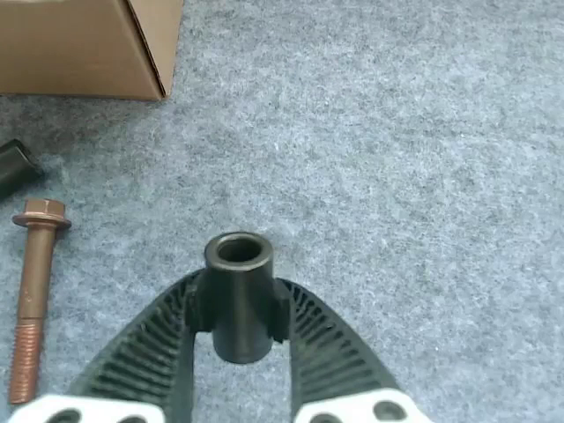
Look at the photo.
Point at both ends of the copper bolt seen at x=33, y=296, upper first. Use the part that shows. x=46, y=199 and x=21, y=402
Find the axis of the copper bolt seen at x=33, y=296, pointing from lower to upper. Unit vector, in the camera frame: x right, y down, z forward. [-0.03, -0.96, 0.26]
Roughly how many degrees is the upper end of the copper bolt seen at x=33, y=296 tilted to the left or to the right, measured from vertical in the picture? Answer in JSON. {"direction": "right", "degrees": 7}
